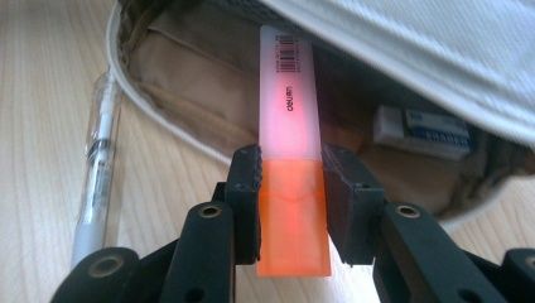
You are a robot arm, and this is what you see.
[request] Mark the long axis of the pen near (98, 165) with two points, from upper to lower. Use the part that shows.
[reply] (109, 70) and (87, 265)
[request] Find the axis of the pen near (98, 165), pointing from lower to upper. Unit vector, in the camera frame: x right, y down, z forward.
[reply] (-0.14, -0.91, 0.39)
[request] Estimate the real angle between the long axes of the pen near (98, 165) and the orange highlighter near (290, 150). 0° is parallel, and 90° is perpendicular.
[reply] 9 deg
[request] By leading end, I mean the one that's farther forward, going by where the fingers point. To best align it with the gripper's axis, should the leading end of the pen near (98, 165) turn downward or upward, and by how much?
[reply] Turn it 48 deg downward
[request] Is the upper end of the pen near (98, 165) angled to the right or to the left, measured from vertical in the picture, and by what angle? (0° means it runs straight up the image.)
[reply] 6 deg to the right
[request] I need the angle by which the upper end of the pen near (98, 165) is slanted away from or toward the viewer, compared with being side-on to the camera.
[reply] 24 deg away from the viewer
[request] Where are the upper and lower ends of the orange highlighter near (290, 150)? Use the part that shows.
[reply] (287, 23) and (294, 276)
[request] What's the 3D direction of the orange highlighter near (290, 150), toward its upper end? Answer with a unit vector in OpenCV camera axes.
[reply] (0.01, -0.89, 0.45)
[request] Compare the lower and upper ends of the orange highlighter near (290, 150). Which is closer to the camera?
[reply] The lower end
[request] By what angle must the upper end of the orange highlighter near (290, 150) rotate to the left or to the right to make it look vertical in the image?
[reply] Turn it 2 deg to the right
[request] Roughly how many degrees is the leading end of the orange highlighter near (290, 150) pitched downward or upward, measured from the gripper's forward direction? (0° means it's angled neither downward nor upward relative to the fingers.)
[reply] 45 deg upward
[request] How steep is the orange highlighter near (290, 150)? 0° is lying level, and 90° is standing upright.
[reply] 4 deg
